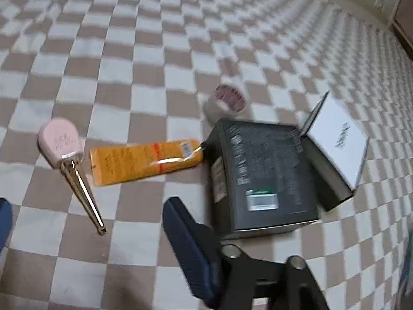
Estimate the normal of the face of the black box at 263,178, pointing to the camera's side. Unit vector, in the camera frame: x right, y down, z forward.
[0.32, -0.45, -0.83]
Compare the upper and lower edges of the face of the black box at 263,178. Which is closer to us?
Lower
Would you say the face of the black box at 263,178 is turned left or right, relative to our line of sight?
Right
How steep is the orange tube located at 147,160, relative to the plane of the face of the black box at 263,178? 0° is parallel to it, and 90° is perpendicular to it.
3°
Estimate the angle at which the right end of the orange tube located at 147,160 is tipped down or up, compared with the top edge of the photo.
Up by 11°
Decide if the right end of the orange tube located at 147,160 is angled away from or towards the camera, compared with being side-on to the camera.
Away
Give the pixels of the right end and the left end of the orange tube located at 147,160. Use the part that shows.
201,149 and 92,171
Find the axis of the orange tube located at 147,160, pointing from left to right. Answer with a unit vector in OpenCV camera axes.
[0.90, -0.19, 0.39]
